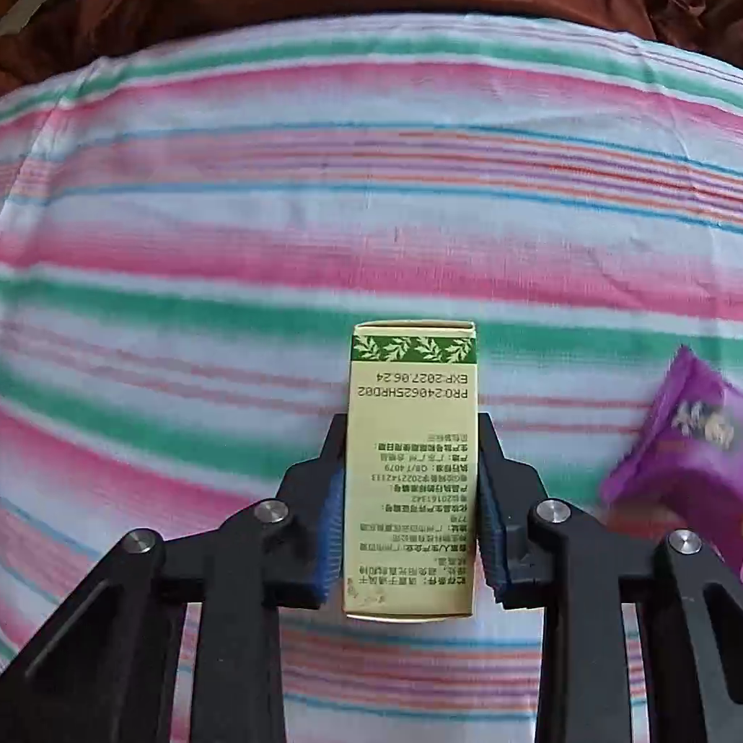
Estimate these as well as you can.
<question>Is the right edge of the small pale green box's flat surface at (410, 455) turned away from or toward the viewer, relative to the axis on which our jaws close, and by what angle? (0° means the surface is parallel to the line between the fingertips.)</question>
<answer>away by 1°</answer>
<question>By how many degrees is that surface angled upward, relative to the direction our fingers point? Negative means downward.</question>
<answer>35</answer>
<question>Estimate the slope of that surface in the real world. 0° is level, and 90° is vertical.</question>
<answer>5°</answer>
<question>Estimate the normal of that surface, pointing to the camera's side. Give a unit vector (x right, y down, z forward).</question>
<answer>(-0.06, -0.22, -0.97)</answer>
